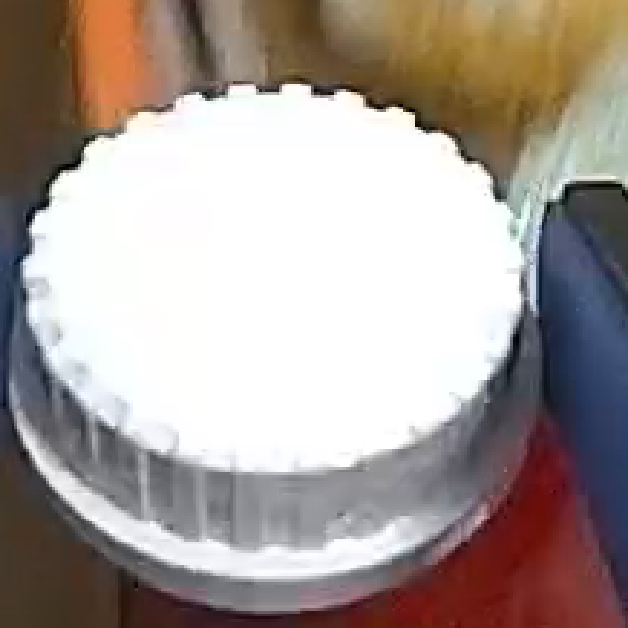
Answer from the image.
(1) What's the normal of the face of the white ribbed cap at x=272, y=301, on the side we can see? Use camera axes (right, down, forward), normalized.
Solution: [-0.02, -0.55, -0.83]
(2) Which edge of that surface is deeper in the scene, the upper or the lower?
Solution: upper
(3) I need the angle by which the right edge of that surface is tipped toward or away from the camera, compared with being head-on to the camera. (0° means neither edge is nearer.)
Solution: toward by 2°
